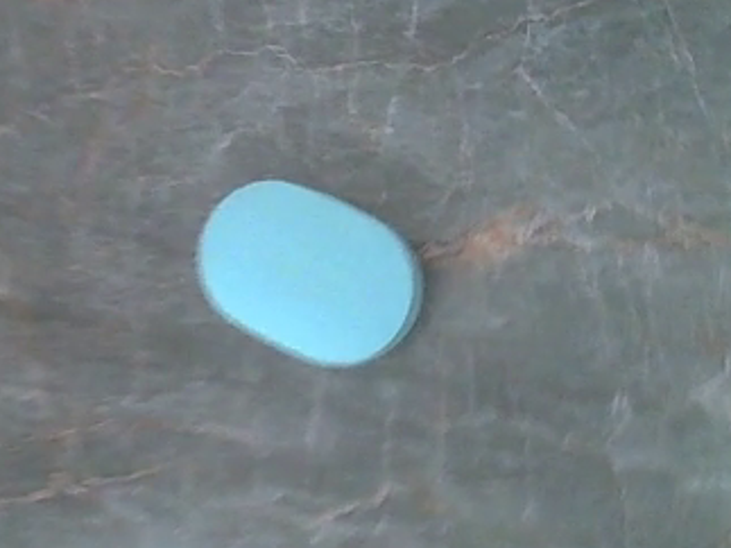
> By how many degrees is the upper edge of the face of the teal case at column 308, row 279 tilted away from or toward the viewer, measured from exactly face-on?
0 degrees
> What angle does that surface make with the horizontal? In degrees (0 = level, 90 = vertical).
2 degrees
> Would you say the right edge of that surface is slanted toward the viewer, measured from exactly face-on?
yes
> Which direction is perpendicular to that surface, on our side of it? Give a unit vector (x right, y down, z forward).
[-0.24, 0.00, -0.97]
